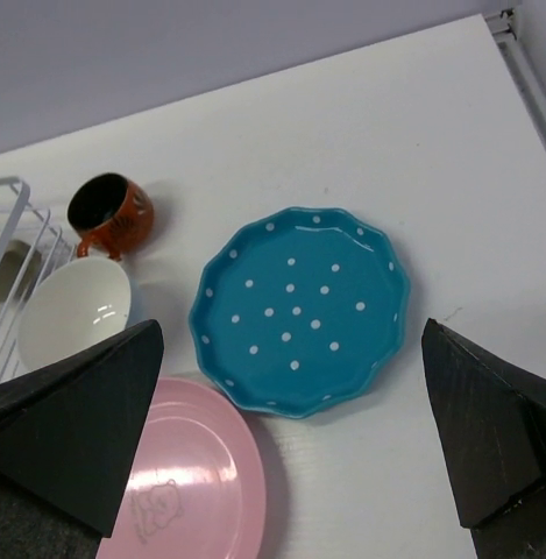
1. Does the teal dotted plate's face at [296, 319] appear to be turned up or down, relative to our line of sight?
up
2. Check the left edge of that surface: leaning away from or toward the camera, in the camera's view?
away
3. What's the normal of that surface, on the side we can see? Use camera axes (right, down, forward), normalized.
(-0.32, -0.43, -0.85)
